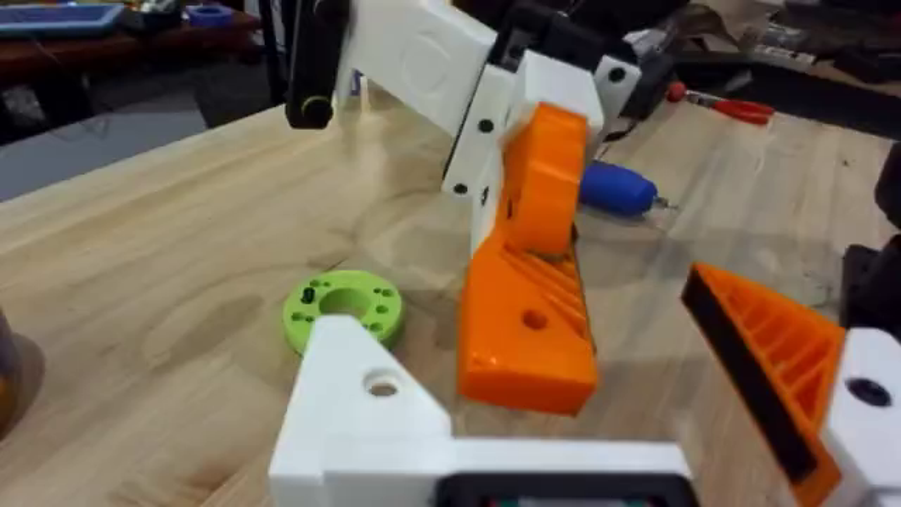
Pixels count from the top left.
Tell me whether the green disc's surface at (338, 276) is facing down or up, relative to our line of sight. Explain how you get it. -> Normal (right, down, forward): x=0.08, y=-0.80, z=-0.59
Result: up
